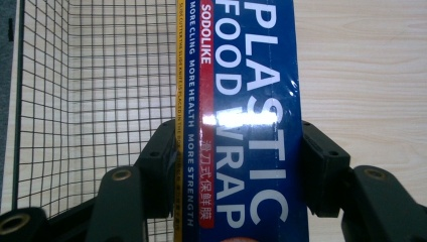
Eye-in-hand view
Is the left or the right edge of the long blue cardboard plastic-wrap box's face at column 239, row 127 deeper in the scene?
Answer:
The right edge.
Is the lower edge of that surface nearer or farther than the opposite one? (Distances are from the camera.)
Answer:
Nearer.
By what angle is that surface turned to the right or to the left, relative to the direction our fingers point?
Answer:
10 degrees to the right.
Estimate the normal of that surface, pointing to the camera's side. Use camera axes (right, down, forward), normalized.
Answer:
x=0.15, y=-0.18, z=-0.97
